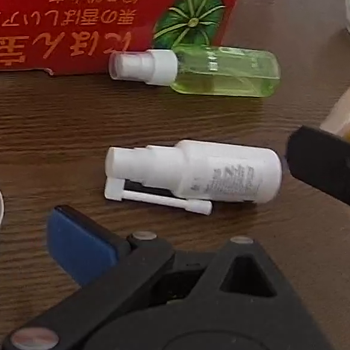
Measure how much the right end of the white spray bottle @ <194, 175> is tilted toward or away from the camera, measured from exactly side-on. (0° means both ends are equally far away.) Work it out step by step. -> Ends: right <283, 177>; left <104, 172>
Axis, left to right (right, down, forward): [0.97, 0.05, 0.24]
Result: away by 17°
